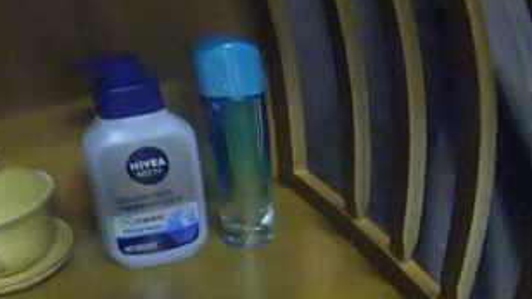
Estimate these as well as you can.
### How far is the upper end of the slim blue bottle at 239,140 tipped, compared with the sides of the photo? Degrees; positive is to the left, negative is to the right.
8

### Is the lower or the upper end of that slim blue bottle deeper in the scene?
The lower end.

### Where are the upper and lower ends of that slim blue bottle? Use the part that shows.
219,35 and 248,246

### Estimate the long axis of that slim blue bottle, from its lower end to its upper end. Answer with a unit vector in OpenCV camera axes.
[-0.02, -0.91, -0.42]

